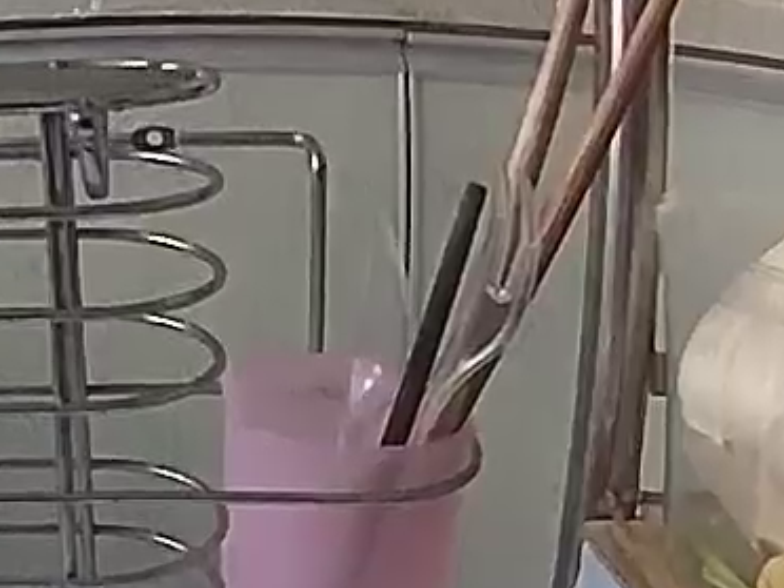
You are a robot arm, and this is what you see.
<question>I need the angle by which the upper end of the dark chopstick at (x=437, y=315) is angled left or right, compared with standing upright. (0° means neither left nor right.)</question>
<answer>Right by 15 deg.</answer>
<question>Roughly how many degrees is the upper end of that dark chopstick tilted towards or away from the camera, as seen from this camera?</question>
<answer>Towards by 22 deg.</answer>
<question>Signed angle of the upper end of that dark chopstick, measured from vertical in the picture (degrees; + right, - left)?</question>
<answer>19</answer>
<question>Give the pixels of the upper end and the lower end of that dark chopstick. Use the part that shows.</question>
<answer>(x=481, y=182) and (x=390, y=448)</answer>
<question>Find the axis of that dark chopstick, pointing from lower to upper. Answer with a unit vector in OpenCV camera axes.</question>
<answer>[0.30, -0.88, -0.37]</answer>
